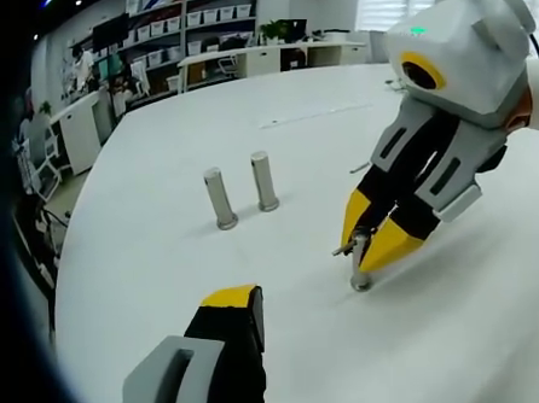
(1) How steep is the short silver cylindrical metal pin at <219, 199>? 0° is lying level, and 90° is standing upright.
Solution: 88 degrees
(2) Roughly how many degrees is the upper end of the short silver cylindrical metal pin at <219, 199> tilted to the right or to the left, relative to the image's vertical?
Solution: 18 degrees to the left
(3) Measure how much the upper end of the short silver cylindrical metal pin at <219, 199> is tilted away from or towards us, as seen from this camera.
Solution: 32 degrees towards us
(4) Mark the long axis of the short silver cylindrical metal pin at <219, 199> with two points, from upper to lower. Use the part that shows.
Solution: <210, 168> and <229, 228>
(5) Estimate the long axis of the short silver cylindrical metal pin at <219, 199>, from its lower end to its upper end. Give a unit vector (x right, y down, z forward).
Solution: [-0.18, -0.80, -0.57]
